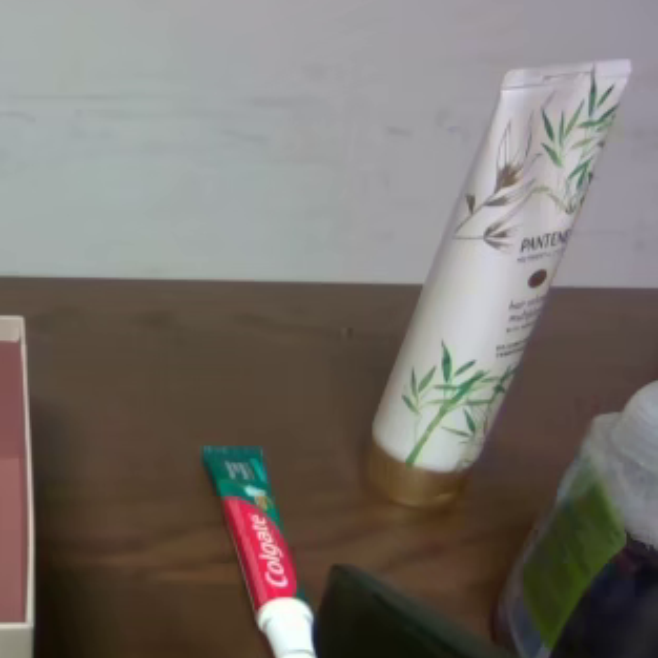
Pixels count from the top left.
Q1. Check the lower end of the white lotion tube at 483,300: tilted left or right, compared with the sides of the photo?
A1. left

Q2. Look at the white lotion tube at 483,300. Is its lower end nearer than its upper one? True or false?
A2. false

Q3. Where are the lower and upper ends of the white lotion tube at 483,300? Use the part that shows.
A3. 405,506 and 577,59

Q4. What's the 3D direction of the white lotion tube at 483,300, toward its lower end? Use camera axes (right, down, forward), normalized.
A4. (-0.20, 0.89, 0.41)

